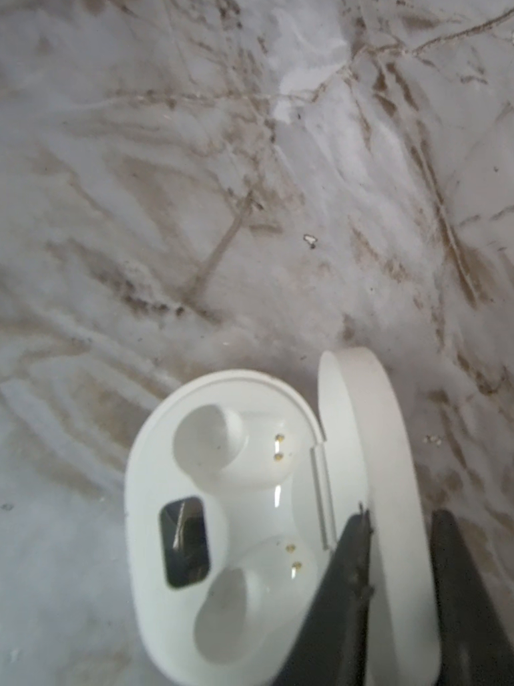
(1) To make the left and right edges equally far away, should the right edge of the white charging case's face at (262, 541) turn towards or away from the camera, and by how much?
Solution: Turn it 2° towards the camera
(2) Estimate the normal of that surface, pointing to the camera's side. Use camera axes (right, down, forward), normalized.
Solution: [0.00, -0.17, -0.99]
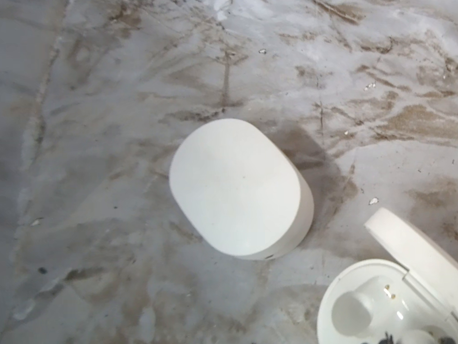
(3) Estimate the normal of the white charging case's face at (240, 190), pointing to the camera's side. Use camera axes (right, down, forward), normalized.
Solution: [-0.49, -0.35, -0.80]
